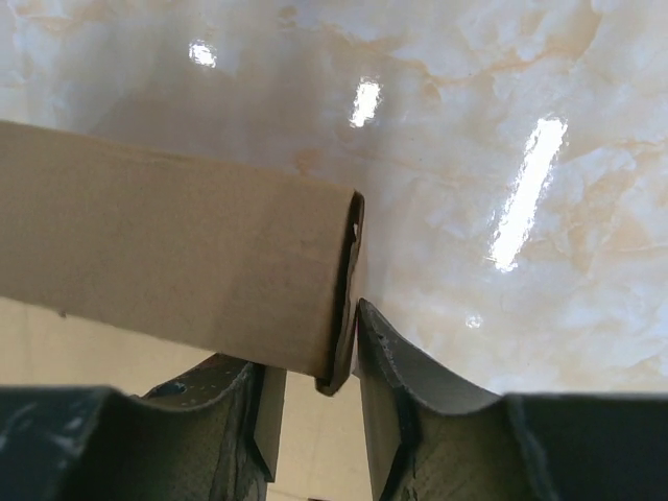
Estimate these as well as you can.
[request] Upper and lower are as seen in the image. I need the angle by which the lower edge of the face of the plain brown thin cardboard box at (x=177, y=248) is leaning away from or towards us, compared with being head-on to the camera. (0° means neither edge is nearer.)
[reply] 15° towards us
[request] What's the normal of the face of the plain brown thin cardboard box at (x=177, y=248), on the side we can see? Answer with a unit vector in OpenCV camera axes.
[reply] (-0.06, -0.24, -0.97)
